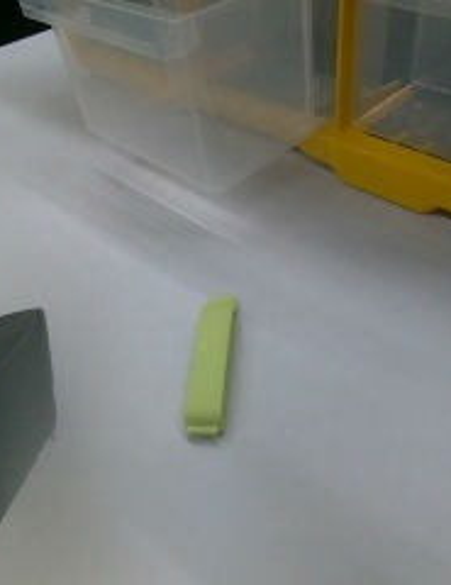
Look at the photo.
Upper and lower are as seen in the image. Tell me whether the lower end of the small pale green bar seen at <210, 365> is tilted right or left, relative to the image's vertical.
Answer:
left
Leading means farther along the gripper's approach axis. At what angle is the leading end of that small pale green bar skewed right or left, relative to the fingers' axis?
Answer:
right by 3 degrees
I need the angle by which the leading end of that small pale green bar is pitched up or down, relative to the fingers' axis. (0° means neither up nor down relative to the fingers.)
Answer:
up by 26 degrees
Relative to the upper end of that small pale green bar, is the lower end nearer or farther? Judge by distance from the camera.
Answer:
nearer
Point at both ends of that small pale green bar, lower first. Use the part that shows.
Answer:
<200, 438> and <220, 294>
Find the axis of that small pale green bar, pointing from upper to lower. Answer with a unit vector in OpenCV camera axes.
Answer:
(-0.09, 0.69, -0.72)
